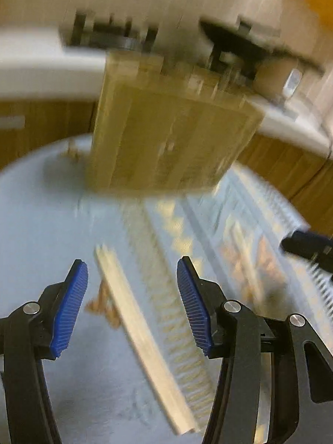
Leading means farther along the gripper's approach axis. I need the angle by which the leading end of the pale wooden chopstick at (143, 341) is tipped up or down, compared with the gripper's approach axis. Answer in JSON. {"direction": "up", "degrees": 41}
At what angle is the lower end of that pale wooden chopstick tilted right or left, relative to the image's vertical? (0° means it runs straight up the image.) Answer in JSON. {"direction": "right", "degrees": 26}
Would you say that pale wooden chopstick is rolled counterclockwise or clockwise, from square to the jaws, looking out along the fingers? counterclockwise
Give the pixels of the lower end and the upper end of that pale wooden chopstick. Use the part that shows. (190, 431) and (101, 245)
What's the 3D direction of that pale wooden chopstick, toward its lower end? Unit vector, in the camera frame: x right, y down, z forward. [0.46, 0.79, -0.39]
